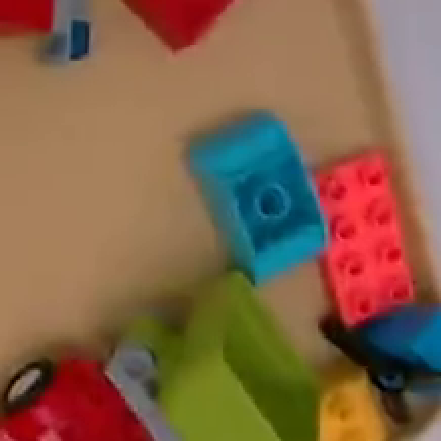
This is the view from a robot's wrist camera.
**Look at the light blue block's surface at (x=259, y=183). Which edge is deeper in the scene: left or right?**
The right edge.

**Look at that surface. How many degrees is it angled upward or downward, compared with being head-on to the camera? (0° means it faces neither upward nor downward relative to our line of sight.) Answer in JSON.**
{"direction": "none", "degrees": 0}

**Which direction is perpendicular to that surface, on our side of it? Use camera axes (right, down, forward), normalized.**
x=0.33, y=0.04, z=-0.94

